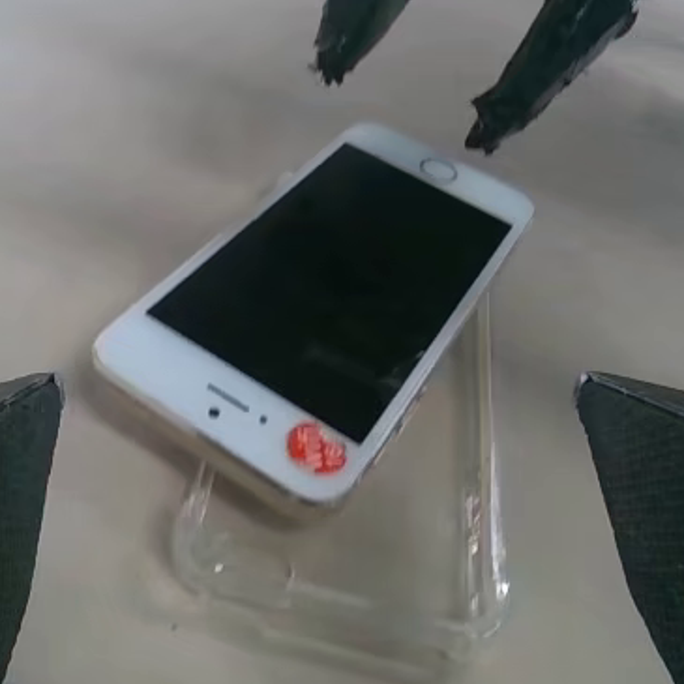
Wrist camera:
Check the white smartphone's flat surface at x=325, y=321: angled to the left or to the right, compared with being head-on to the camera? right
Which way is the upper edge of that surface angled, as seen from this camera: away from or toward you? away
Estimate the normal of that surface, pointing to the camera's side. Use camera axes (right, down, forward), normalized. x=0.21, y=-0.66, z=-0.72
